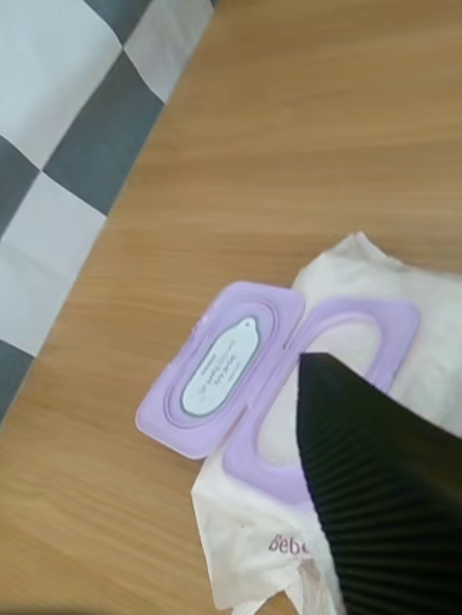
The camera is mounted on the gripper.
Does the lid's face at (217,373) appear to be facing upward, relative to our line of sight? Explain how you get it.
Normal (right, down, forward): (-0.54, -0.55, -0.63)
Result: Yep

